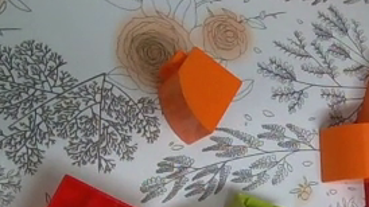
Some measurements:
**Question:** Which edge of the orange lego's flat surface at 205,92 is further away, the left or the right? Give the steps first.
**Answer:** Normal (right, down, forward): x=0.32, y=-0.24, z=-0.92
Result: Right.

